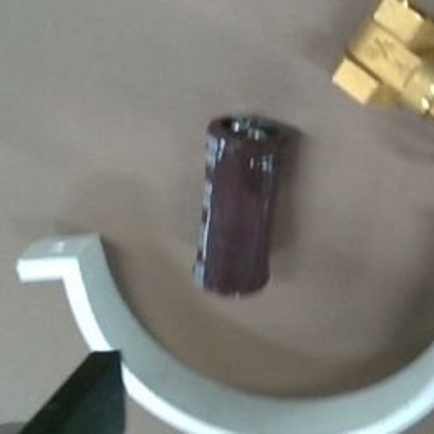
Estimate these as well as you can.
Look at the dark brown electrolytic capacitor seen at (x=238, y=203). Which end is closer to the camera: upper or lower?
The upper end
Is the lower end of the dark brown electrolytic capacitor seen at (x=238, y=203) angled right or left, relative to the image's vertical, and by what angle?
Left by 6 deg
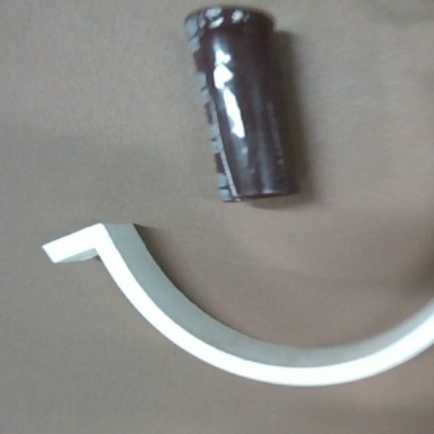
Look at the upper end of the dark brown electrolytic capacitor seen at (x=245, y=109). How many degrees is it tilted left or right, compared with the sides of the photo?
Left by 10 deg
